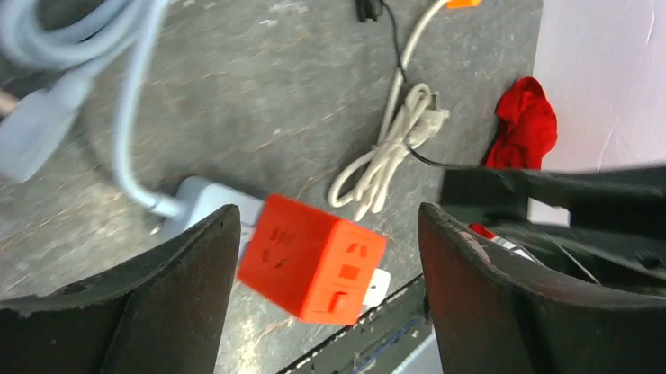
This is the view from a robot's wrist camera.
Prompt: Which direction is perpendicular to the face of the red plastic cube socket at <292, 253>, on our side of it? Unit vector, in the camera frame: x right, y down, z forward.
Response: (-0.56, -0.27, -0.78)

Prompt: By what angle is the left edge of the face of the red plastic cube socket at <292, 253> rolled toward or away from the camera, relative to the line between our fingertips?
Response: 34° away.

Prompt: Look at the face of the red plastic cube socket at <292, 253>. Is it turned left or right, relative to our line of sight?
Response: Left.

